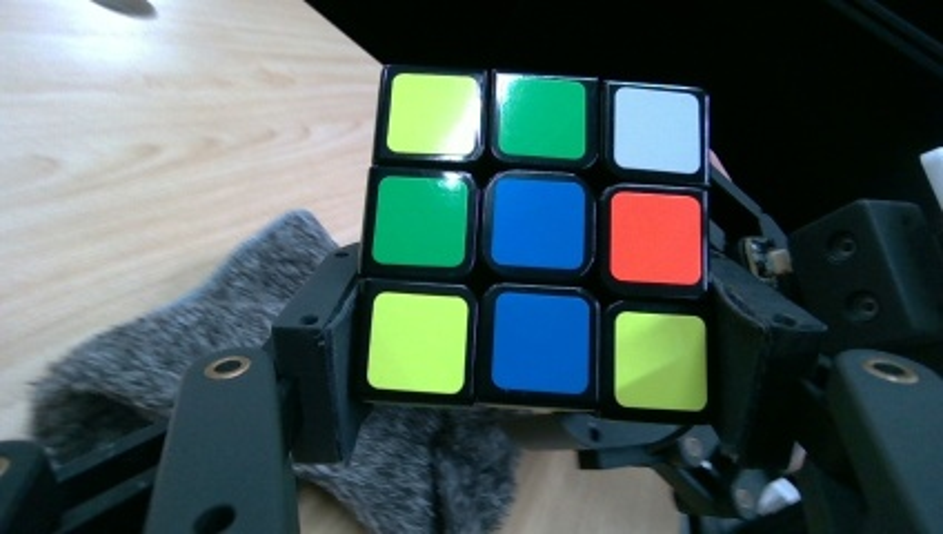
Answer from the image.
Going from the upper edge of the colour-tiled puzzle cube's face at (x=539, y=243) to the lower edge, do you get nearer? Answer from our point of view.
Yes
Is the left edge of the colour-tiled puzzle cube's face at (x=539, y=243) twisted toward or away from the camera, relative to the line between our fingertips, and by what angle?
Away by 1°
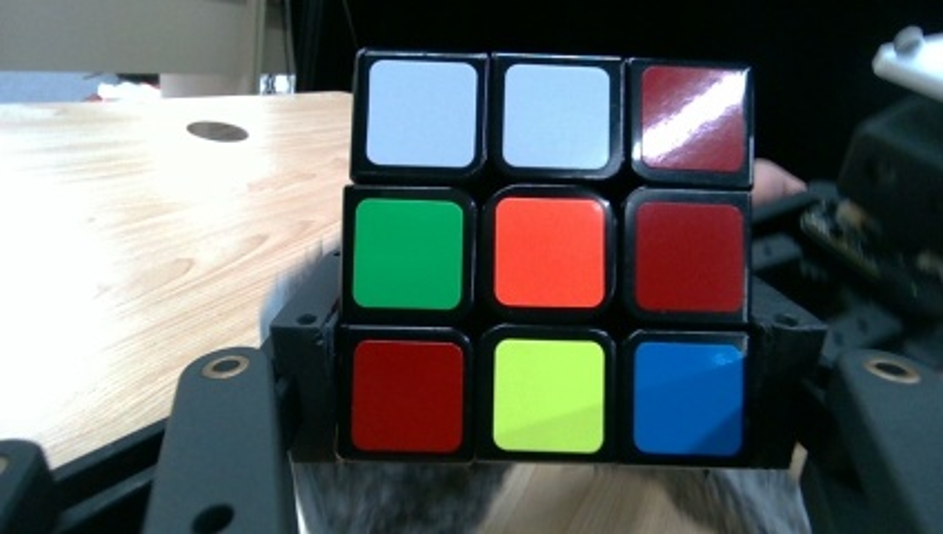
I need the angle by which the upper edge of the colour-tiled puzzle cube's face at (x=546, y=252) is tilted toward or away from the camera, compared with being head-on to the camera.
Away by 2°
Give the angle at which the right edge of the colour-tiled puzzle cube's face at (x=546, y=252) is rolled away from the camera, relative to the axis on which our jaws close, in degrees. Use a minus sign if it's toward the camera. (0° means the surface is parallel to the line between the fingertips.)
-3
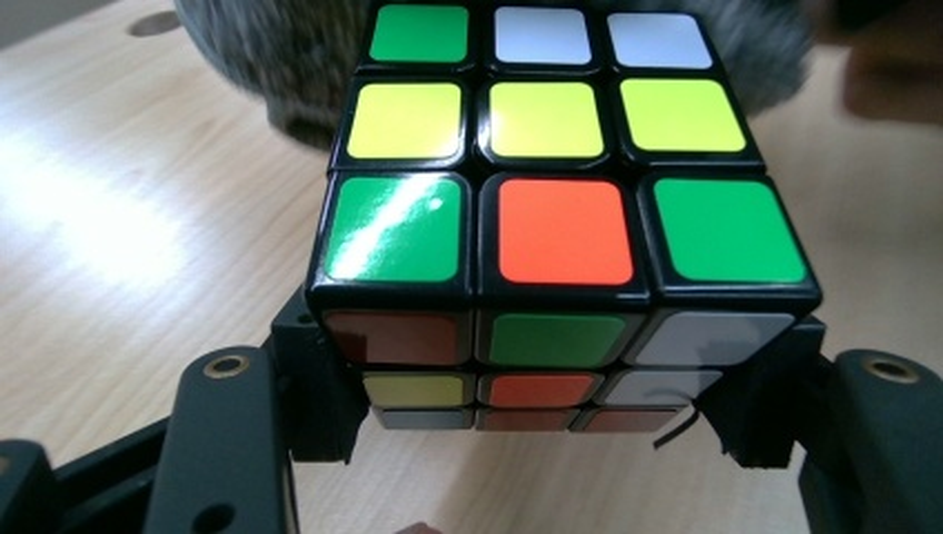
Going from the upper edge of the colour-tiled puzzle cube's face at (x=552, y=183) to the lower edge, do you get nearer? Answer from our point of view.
Yes
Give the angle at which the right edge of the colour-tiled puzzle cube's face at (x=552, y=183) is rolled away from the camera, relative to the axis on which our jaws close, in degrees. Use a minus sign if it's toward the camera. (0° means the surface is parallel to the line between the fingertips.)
1
